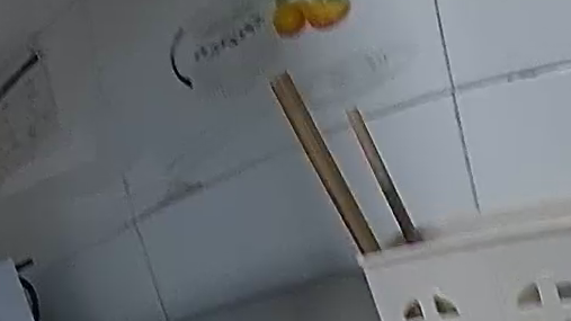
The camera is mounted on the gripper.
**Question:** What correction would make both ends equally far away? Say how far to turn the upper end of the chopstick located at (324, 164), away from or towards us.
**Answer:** turn it towards us by 4 degrees

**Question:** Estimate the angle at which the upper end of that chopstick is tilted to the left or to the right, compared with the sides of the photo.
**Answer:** left by 28 degrees

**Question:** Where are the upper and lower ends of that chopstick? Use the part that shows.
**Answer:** (277, 76) and (373, 254)

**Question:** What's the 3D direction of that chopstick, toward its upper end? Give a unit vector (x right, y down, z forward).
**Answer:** (-0.49, -0.86, 0.11)

